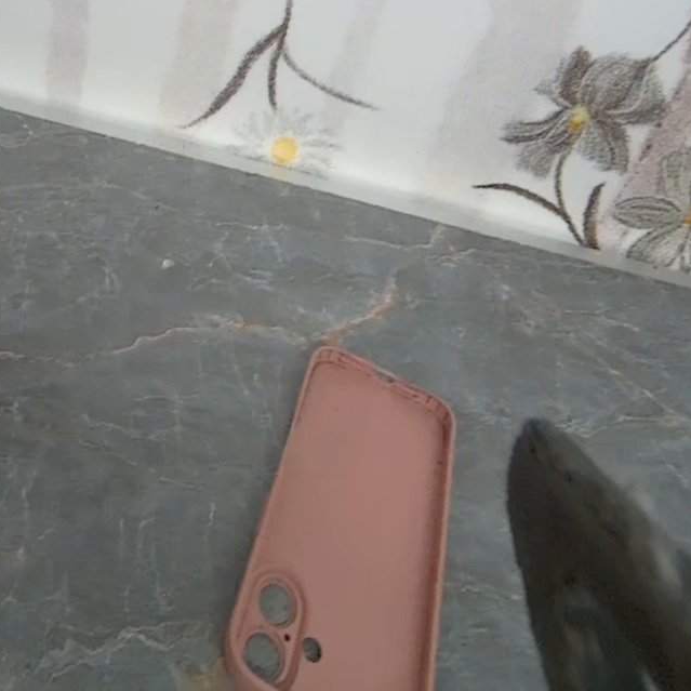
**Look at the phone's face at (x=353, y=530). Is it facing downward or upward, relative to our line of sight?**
Up.

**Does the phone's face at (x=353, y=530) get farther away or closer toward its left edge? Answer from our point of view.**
Closer.

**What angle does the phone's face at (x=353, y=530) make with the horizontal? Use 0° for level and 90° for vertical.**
1 degree.

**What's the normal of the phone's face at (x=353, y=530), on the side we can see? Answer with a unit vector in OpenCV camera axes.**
(0.27, -0.62, -0.74)

